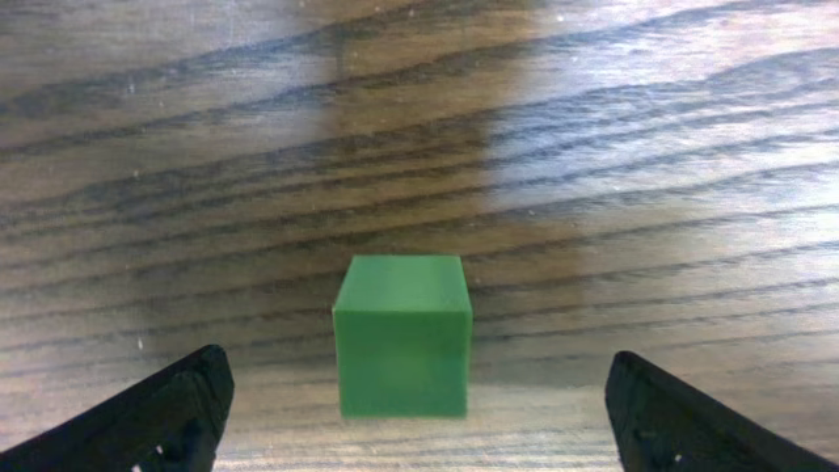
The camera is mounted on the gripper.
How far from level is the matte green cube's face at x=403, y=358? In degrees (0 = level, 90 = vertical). 3 degrees
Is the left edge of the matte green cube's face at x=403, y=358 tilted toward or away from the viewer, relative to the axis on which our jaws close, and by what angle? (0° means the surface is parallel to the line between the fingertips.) 0 degrees
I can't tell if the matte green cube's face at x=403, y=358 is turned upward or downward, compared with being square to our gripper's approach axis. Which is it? Up
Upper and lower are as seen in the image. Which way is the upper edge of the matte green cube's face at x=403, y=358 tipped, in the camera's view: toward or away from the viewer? Toward
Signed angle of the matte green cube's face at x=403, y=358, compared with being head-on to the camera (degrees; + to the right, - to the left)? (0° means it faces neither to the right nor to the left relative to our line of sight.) -2
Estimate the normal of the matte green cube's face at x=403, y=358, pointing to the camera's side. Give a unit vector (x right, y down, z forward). [0.00, 0.27, -0.96]
